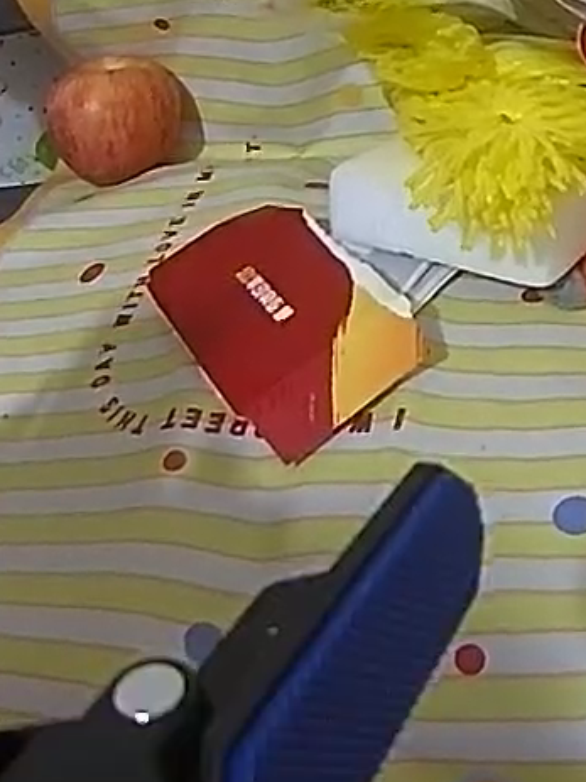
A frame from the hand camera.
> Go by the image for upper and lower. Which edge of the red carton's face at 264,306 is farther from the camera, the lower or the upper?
upper
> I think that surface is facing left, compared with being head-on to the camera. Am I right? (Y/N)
Y
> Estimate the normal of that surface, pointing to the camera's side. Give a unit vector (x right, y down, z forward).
(-0.45, -0.69, -0.57)
